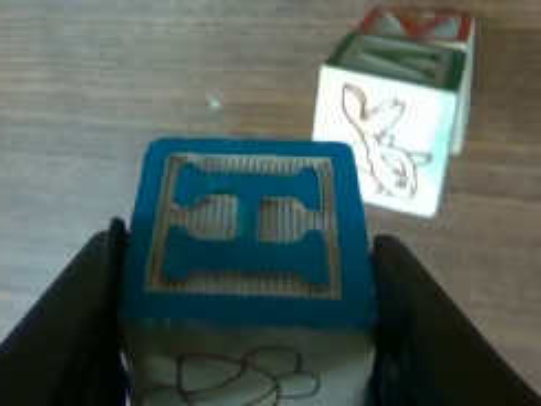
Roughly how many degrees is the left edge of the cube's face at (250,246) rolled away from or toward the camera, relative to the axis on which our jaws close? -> 1° away from the camera
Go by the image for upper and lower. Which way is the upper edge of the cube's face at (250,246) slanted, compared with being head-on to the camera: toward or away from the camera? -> away from the camera
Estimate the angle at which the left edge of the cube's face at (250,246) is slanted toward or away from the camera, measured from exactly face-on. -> 1° away from the camera
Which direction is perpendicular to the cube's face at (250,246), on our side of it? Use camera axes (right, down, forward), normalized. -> [0.00, -0.59, -0.81]
